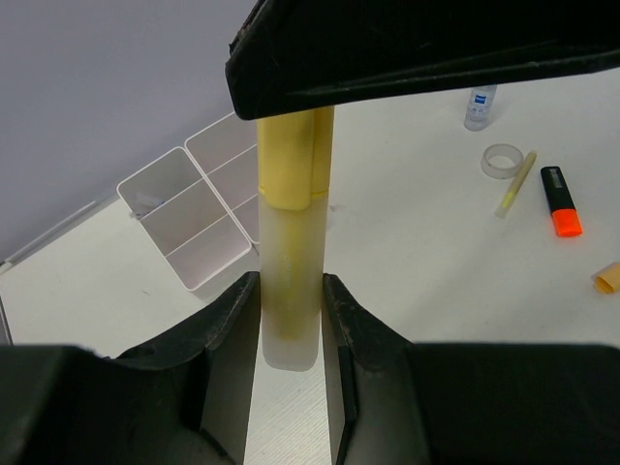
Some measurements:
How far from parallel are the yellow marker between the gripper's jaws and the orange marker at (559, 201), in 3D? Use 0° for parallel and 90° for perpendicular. 62°
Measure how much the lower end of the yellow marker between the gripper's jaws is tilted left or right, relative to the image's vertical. left by 2°
